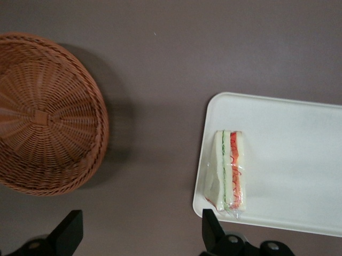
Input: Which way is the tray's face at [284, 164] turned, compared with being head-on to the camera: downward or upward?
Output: Down
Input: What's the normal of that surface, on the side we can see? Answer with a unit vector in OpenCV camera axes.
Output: (-0.07, 0.20, -0.98)
